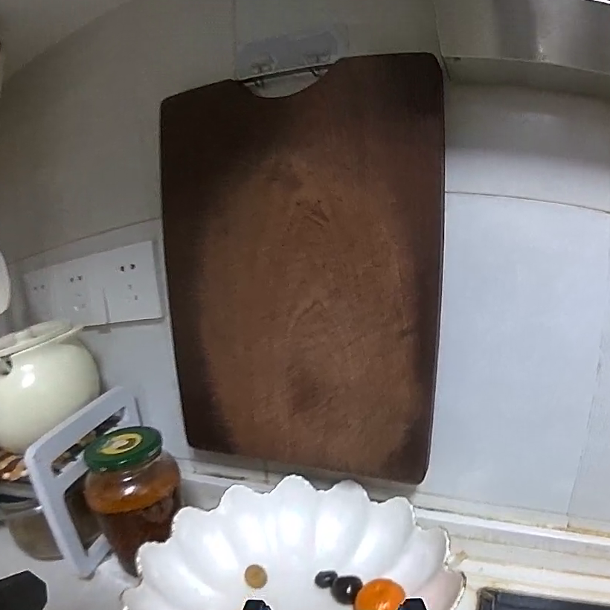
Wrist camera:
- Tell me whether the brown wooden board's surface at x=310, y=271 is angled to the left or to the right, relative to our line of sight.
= To the left.
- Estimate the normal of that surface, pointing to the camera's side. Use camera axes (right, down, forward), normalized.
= [-0.39, 0.15, -0.91]
